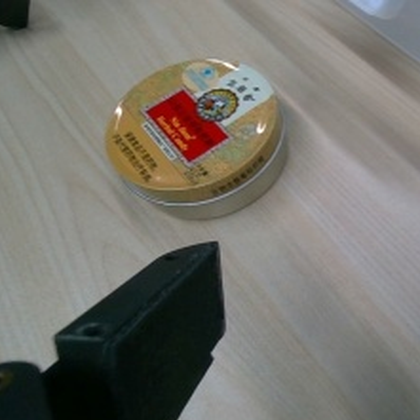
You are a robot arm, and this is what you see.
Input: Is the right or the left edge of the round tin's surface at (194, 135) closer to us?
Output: Right
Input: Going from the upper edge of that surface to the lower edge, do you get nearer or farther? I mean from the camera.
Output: Nearer
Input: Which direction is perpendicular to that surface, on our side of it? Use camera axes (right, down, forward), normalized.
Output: (-0.34, -0.49, -0.80)
